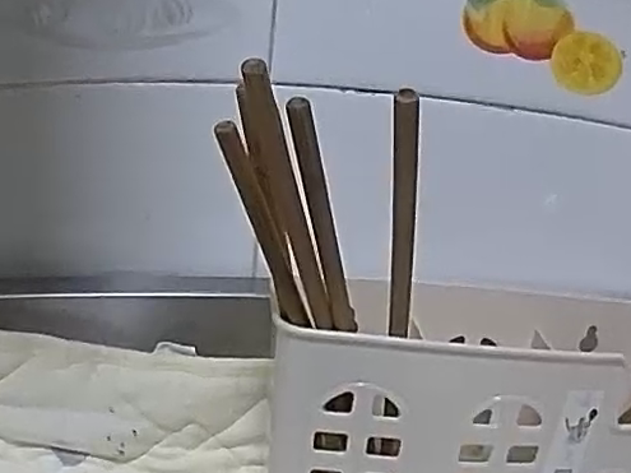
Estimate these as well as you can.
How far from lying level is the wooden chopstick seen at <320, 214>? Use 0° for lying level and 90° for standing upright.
60 deg
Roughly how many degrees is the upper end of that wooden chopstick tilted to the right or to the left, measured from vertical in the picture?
12 deg to the left
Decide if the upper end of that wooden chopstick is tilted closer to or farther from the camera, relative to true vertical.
Closer to the camera
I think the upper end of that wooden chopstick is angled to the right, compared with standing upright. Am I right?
No
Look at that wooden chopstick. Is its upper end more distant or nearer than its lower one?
Nearer
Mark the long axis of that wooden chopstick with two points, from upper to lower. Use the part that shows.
<294, 97> and <345, 332>
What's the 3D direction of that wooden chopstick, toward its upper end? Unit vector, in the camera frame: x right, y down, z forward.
x=-0.16, y=-0.72, z=-0.68
